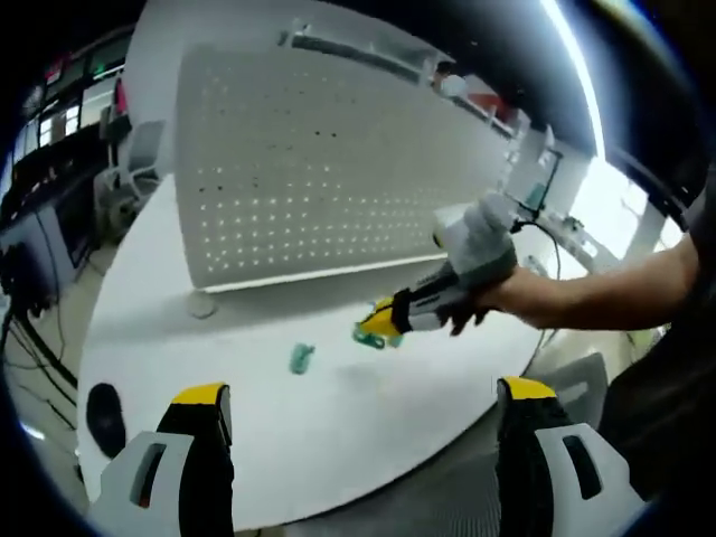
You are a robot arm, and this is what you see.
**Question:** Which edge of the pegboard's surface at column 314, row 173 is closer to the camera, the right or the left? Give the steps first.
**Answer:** Normal (right, down, forward): x=0.47, y=0.60, z=-0.65
Result: left

